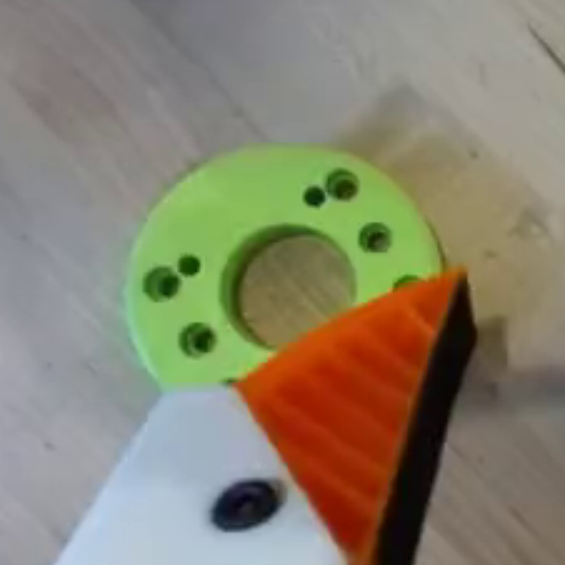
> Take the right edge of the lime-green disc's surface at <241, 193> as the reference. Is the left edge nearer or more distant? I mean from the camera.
more distant
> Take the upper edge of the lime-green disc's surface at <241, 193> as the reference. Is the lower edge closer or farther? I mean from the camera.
closer
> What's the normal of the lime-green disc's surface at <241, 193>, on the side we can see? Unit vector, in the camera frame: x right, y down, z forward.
(-0.16, -0.10, -0.98)
